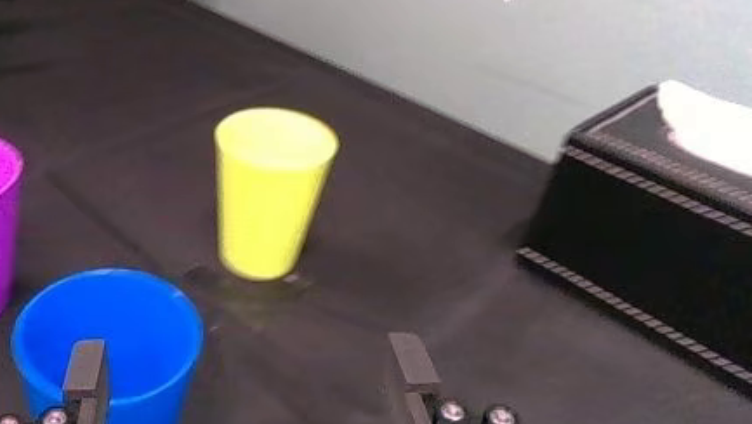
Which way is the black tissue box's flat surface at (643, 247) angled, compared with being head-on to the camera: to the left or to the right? to the left
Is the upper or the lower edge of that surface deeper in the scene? the lower edge
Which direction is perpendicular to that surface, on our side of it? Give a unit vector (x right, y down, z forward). (-0.61, 0.34, -0.71)
